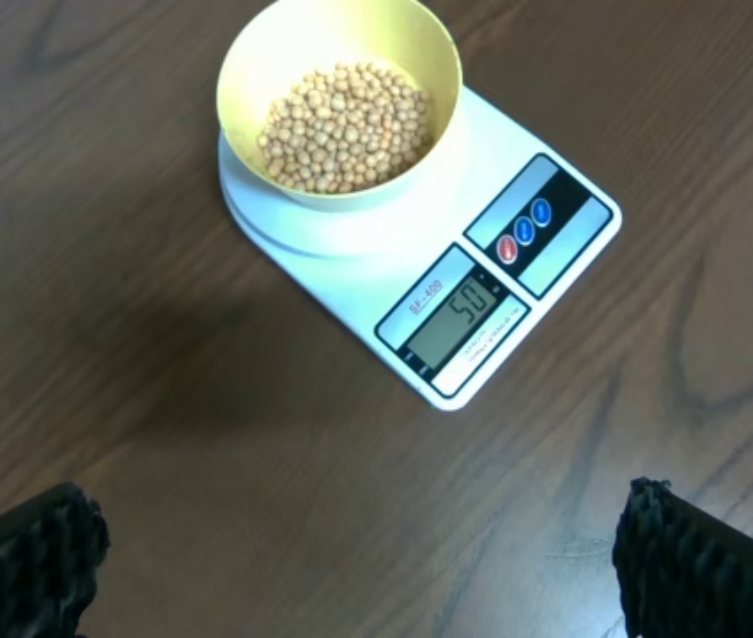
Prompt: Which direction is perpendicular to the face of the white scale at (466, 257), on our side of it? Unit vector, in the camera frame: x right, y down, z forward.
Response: x=0.00, y=-0.19, z=-0.98

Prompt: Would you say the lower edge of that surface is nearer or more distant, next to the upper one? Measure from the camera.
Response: nearer

